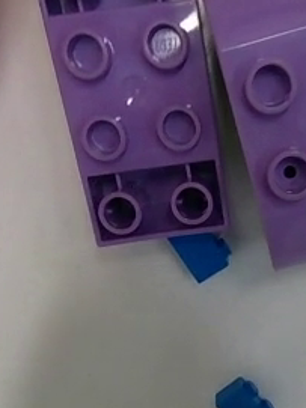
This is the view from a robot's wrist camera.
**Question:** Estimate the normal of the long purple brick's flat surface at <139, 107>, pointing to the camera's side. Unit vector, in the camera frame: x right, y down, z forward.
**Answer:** [-0.12, 0.18, -0.98]

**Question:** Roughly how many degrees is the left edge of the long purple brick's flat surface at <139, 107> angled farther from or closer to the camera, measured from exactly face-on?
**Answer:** 8° farther from the camera

